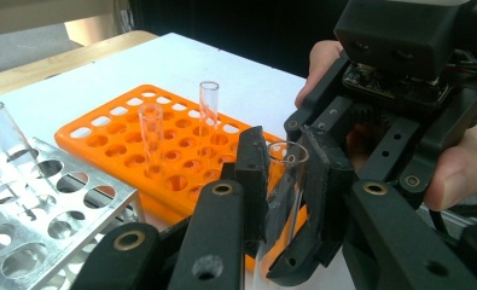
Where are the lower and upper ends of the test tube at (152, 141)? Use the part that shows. (155, 178) and (150, 104)
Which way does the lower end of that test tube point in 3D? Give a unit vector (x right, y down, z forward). [-0.19, 0.68, 0.71]
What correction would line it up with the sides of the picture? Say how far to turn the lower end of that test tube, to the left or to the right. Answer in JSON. {"turn": "left", "degrees": 3}
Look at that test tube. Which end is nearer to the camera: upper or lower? upper
